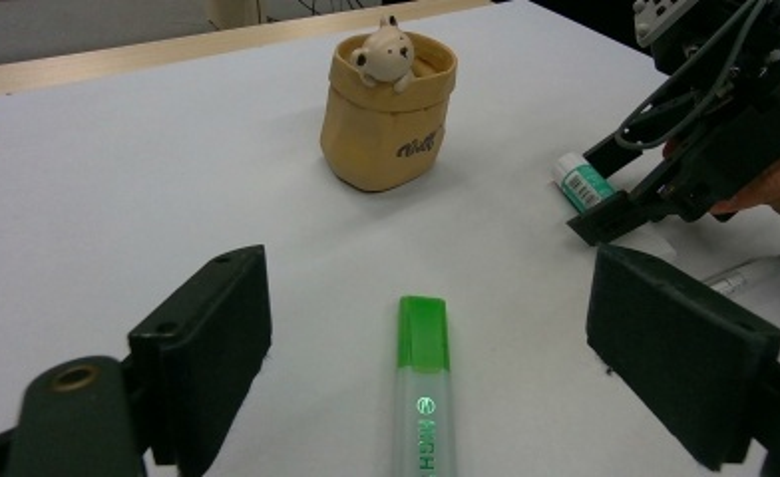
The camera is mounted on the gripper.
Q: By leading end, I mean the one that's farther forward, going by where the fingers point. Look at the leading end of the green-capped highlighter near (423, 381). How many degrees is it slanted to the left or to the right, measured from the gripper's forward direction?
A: to the right by 2°
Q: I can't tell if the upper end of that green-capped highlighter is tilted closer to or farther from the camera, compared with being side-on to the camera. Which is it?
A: farther from the camera
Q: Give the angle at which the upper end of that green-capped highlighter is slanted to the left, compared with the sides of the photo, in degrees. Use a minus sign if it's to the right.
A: 1
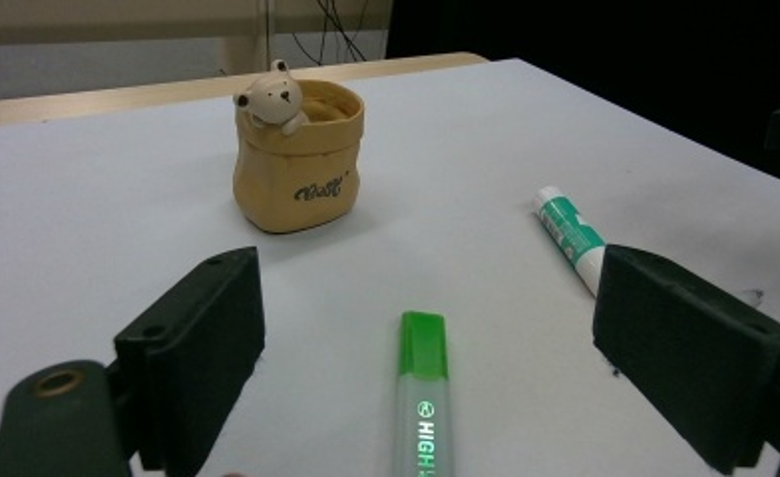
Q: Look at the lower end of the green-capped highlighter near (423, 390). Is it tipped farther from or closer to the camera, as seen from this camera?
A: closer to the camera
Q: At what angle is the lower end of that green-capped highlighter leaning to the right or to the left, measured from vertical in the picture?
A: to the right by 1°
